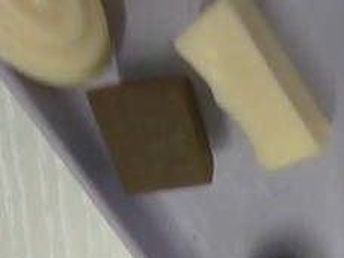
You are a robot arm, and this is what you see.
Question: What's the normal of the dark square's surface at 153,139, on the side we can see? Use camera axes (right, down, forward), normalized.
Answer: [-0.23, 0.16, -0.96]

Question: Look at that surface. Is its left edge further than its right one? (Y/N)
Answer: Y

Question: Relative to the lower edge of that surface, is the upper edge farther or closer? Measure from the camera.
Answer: Closer.

